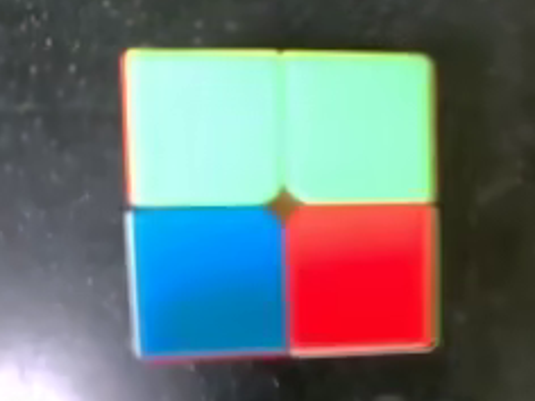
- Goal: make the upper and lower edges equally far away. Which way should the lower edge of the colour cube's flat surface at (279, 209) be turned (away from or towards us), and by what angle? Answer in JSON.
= {"turn": "away", "degrees": 2}
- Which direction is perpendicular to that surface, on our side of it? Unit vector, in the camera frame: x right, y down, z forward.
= x=-0.01, y=-0.05, z=-1.00
